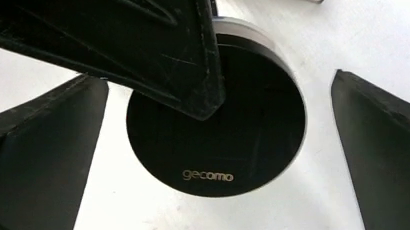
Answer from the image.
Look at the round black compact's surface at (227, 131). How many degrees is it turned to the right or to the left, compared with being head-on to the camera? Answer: right by 6°
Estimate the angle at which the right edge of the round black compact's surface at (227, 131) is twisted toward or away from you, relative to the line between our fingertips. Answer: away by 4°
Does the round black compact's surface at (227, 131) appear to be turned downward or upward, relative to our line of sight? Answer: down
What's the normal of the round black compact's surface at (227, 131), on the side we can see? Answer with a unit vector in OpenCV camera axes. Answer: x=0.04, y=0.52, z=-0.85
